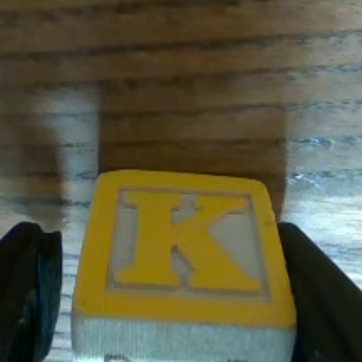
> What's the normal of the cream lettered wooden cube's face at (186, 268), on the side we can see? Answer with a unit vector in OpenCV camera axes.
(0.06, -0.70, -0.71)
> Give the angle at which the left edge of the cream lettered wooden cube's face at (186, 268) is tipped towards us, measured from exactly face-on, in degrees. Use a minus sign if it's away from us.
5
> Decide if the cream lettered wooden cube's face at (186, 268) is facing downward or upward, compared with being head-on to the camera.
Up
